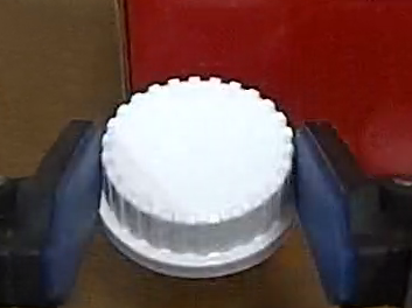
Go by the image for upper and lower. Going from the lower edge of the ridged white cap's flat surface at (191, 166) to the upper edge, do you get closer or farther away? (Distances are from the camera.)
farther away
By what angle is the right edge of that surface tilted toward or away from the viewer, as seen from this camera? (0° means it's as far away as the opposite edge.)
1 degree toward
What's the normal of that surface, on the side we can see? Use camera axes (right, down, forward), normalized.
[0.00, -0.61, -0.79]
